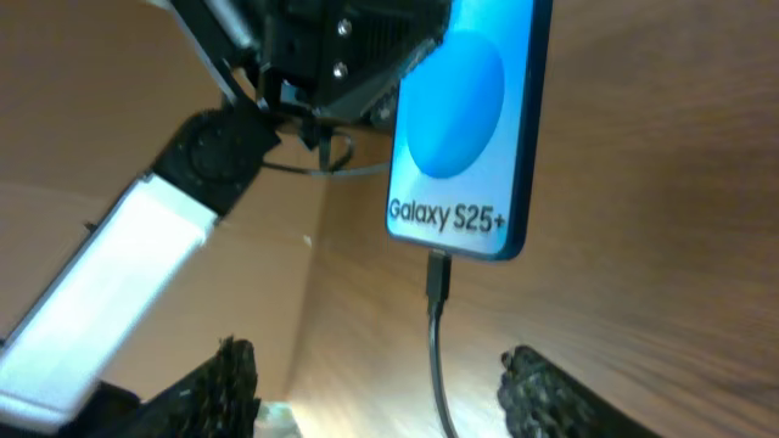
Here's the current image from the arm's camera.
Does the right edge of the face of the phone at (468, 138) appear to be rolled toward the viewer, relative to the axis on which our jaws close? Yes
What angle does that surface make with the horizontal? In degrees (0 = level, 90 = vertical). 11°
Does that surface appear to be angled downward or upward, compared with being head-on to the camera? Up
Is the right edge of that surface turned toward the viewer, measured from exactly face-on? Yes
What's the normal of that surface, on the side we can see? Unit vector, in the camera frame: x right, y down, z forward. (-0.81, -0.07, -0.59)
